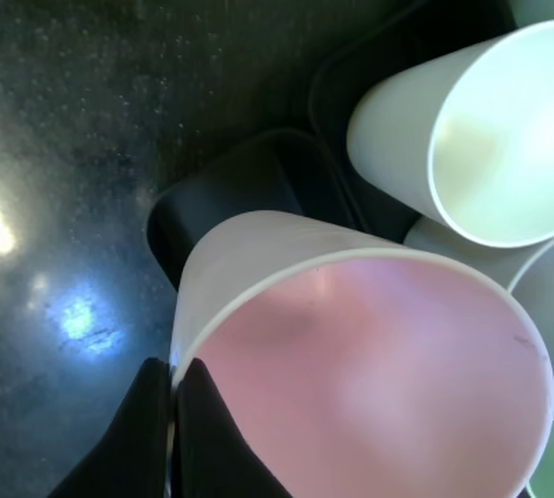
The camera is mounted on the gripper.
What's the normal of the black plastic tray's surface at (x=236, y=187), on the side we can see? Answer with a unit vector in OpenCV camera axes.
(0.36, 0.22, -0.91)
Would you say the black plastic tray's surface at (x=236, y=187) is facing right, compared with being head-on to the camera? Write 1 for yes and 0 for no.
1
